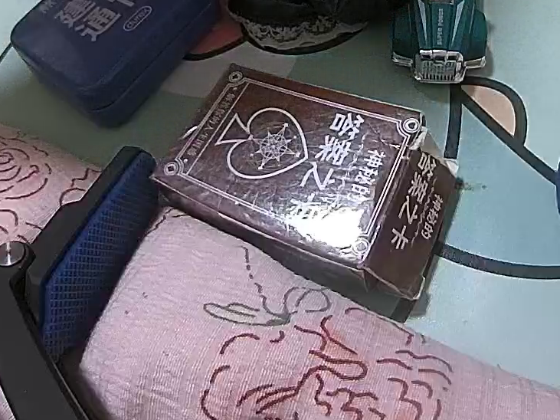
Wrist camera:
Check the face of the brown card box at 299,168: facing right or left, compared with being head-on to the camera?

left

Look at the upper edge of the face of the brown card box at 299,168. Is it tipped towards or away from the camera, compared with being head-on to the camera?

away

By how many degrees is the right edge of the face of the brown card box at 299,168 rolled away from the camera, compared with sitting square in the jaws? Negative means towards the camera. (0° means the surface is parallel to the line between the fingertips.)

-7

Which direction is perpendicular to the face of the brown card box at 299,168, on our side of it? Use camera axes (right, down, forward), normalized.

(-0.24, -0.38, -0.89)

